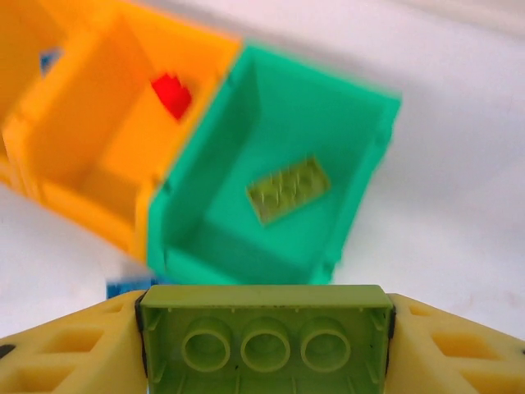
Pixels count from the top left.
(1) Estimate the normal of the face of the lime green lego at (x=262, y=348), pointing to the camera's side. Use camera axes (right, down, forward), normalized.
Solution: x=-0.01, y=0.16, z=-0.99
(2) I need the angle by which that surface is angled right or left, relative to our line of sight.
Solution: 1 degree left
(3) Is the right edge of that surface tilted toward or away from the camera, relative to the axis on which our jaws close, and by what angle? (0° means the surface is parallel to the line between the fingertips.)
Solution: 0 degrees
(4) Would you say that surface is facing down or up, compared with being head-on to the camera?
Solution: Down
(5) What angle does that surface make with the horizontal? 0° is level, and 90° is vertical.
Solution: 26 degrees
